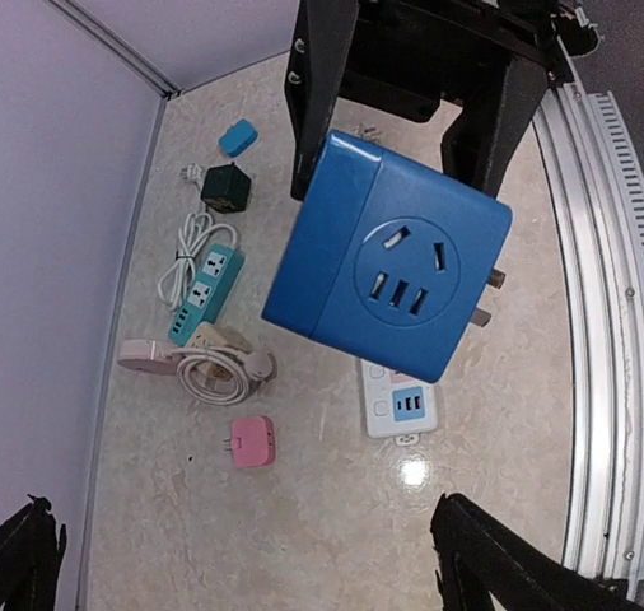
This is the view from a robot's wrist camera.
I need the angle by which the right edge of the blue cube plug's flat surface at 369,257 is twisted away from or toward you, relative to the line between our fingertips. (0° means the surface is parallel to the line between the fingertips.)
Toward by 9 deg
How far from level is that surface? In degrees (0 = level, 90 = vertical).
42 deg
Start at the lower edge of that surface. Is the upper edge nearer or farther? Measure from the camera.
Nearer
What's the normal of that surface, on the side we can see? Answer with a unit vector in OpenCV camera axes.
[0.02, 0.28, -0.96]
